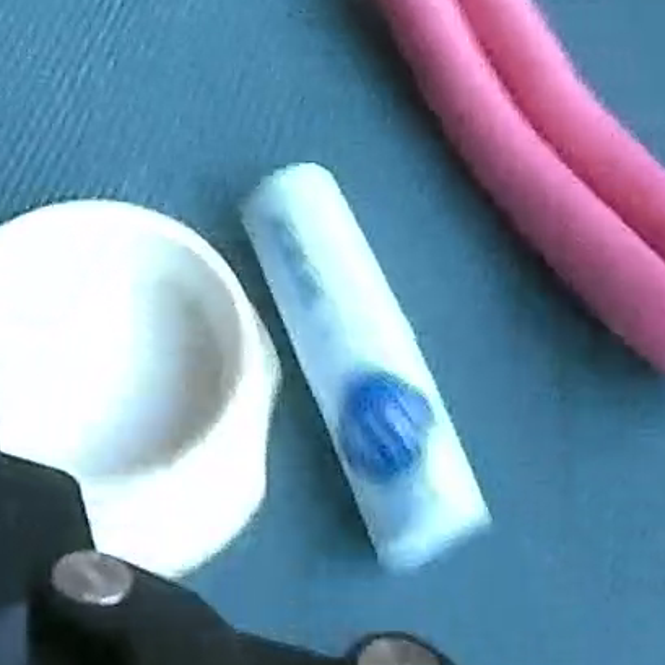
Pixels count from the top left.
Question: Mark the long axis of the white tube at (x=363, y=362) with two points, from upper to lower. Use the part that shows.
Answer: (x=276, y=170) and (x=440, y=558)

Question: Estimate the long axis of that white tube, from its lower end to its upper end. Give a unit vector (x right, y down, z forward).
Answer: (-0.39, -0.86, 0.33)

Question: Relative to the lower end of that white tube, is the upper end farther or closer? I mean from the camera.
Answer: farther

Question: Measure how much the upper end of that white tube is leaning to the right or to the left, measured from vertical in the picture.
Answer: to the left by 23 degrees

